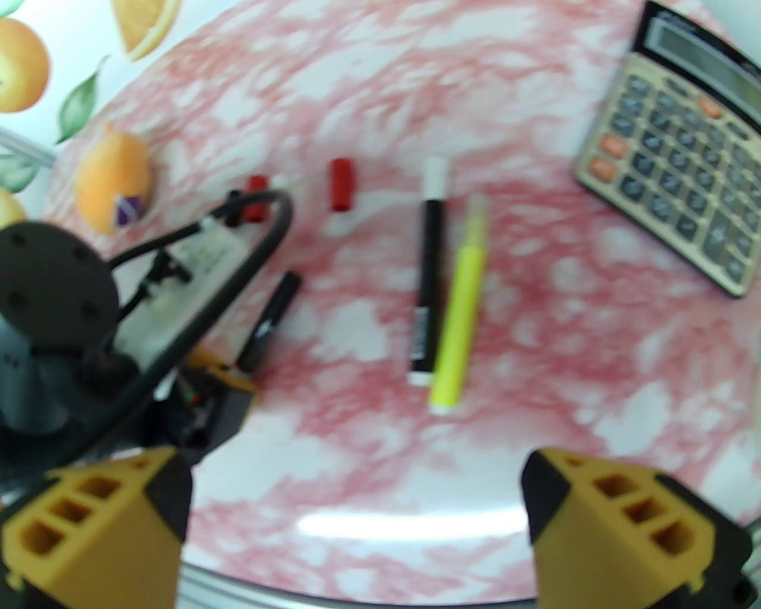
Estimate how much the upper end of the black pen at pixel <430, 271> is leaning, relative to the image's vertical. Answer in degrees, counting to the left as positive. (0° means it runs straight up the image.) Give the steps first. Ends: upper <436, 157>; lower <420, 386>
Result: -4
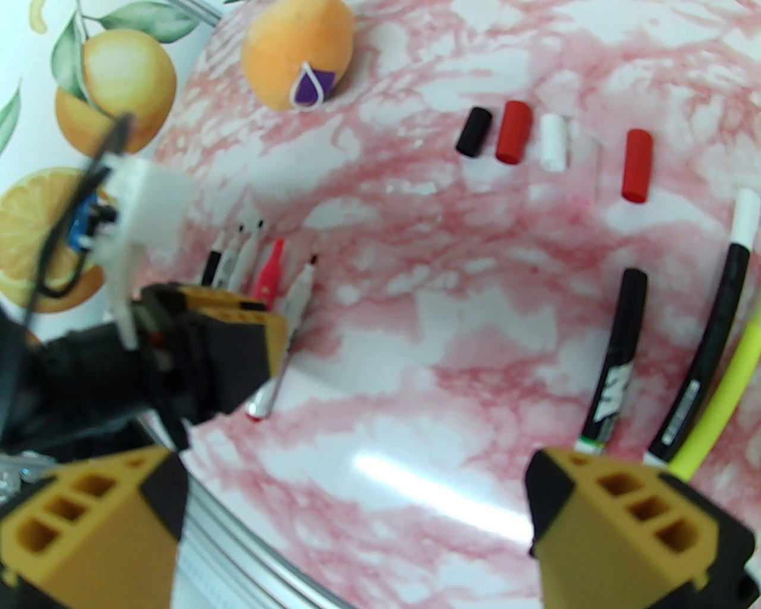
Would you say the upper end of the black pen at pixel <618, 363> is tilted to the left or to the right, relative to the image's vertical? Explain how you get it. Ends: upper <637, 268>; lower <588, 454>
Result: Right
